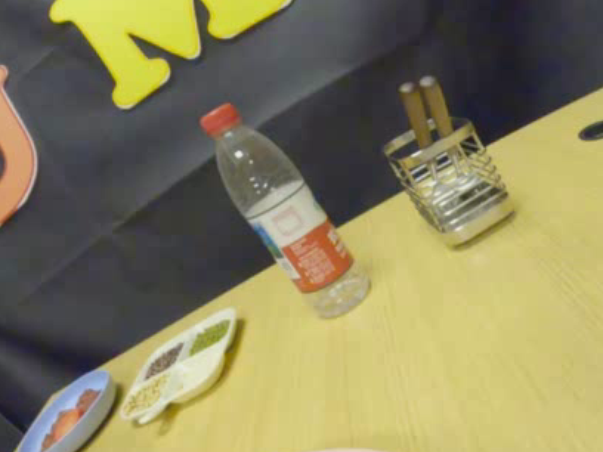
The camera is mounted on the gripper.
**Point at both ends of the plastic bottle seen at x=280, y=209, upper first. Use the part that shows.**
x=215, y=108 and x=347, y=310

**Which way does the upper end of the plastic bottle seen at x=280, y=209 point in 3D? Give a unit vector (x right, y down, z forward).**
[-0.49, -0.86, -0.12]

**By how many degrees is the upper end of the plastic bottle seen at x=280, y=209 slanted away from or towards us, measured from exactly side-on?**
Towards by 4 degrees

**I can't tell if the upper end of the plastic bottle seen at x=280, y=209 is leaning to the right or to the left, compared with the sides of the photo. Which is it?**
Left

